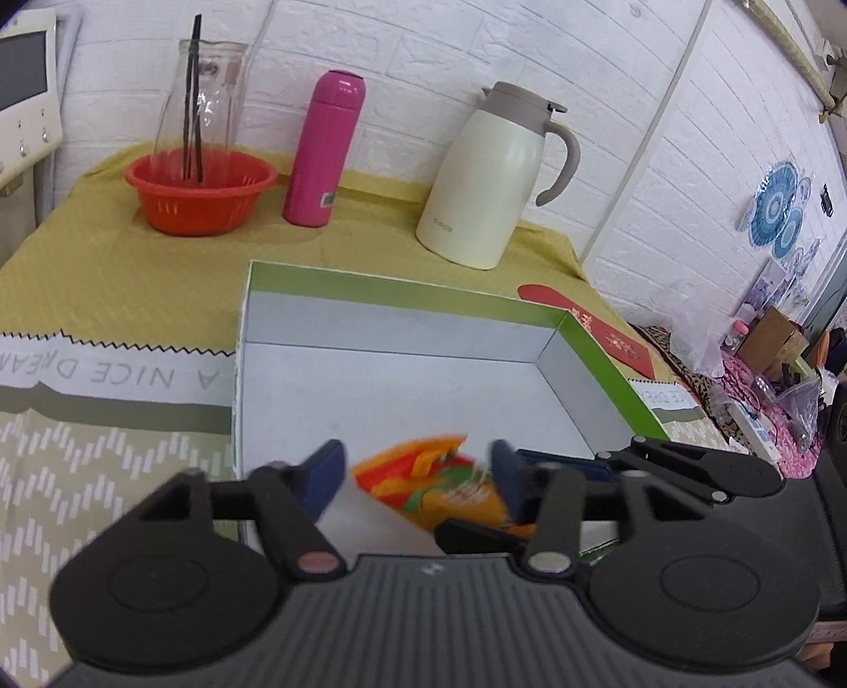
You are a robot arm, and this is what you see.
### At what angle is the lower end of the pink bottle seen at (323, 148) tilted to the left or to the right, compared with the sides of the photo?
15° left

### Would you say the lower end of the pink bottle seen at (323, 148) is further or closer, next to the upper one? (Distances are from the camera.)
Further

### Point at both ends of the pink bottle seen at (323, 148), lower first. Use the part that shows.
(305, 226) and (346, 71)

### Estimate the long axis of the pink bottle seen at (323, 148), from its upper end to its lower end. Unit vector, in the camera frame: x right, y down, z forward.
x=-0.31, y=0.79, z=0.54

